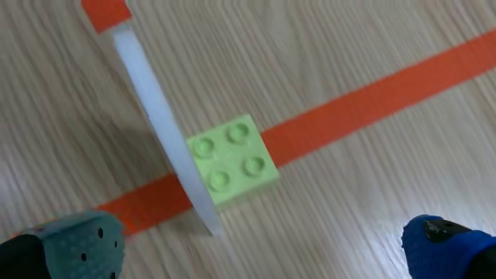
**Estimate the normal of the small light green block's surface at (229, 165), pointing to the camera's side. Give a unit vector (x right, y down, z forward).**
(0.01, -0.31, -0.95)

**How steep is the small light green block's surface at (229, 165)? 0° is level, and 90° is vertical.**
4°

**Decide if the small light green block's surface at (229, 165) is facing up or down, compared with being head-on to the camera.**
up

